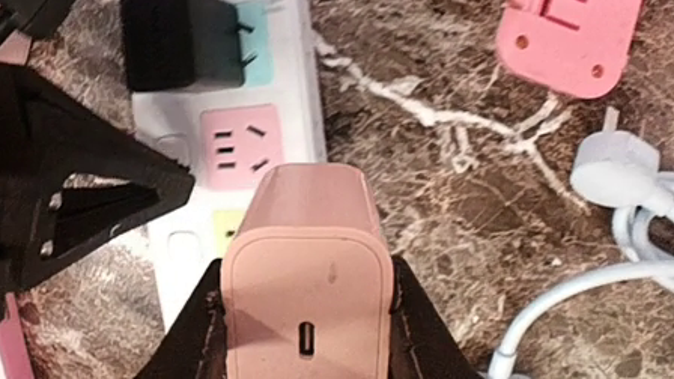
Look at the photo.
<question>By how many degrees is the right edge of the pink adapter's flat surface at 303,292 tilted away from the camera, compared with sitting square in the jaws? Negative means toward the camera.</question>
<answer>-3</answer>
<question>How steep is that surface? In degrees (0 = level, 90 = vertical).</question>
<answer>9°.</answer>
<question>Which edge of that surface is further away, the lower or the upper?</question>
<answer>The lower edge.</answer>
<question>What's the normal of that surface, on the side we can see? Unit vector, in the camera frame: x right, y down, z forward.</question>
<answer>x=-0.01, y=0.28, z=-0.96</answer>
